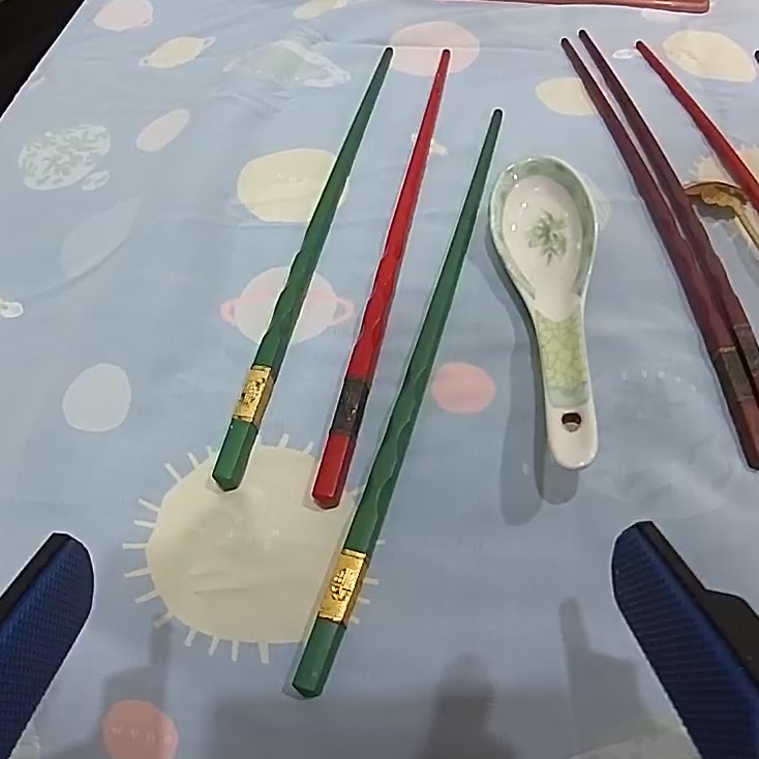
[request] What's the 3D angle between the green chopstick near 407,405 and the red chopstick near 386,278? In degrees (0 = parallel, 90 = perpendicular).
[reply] 5°
